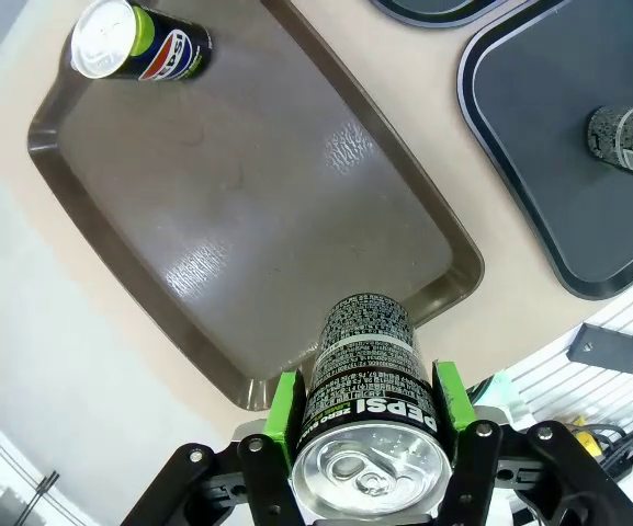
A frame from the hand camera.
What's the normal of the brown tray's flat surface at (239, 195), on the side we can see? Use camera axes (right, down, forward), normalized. (-0.16, 0.39, -0.91)
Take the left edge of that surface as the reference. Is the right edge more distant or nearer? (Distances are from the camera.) nearer
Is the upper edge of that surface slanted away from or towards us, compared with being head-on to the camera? towards
